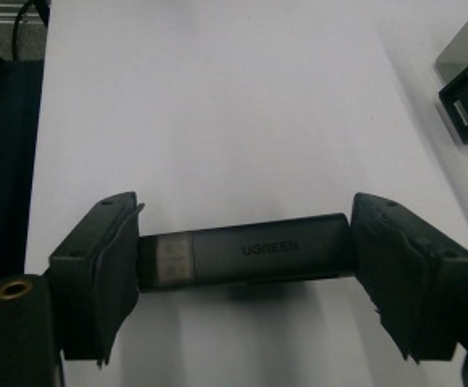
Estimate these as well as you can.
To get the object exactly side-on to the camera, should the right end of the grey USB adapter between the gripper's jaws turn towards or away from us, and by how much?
turn it 5 deg towards us
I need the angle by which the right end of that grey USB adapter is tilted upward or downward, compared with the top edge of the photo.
5 deg up
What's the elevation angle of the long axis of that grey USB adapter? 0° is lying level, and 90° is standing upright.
8 deg
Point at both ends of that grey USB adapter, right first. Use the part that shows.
[352, 244] and [137, 264]
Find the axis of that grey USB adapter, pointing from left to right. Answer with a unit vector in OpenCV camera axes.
(0.99, -0.09, 0.07)
